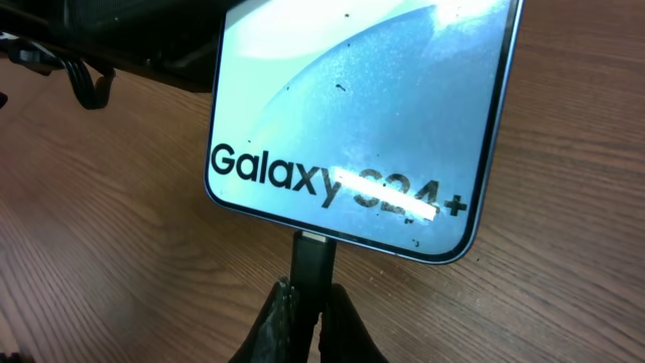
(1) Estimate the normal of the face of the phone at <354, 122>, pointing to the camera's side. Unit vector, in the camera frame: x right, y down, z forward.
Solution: x=-0.32, y=0.05, z=-0.95
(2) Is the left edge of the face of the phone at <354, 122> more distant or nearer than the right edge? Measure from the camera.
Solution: More distant.
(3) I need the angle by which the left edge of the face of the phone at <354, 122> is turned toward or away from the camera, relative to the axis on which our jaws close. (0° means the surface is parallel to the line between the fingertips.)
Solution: Away by 19 degrees.
